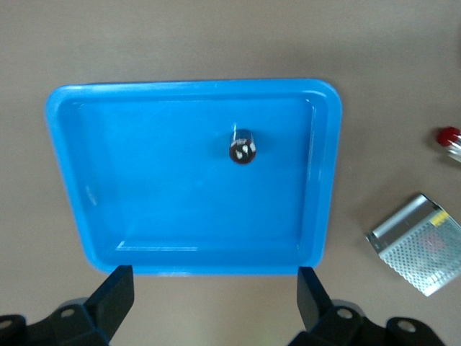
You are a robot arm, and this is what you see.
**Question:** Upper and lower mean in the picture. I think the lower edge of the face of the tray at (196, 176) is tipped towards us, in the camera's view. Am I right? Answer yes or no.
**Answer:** no

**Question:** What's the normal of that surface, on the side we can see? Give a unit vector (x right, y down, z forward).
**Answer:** x=-0.02, y=0.38, z=-0.92

